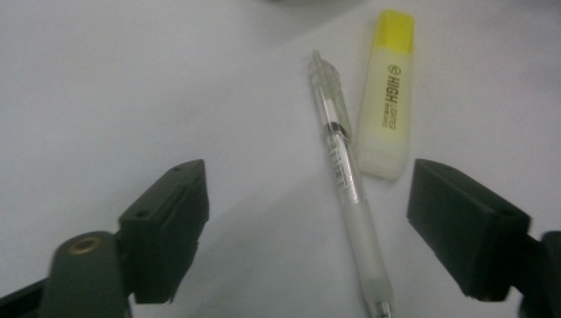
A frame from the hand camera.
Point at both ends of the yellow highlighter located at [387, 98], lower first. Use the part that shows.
[379, 177] and [396, 9]
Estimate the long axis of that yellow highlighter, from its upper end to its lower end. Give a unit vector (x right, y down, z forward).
[-0.25, 0.84, -0.47]
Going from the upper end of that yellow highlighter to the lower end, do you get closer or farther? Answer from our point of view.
Closer
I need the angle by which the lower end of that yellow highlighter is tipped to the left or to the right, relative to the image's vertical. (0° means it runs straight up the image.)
Left by 6 degrees
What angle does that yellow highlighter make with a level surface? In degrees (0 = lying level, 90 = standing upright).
0 degrees
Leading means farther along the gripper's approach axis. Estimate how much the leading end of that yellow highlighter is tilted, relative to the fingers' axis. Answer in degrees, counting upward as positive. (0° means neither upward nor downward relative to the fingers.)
43
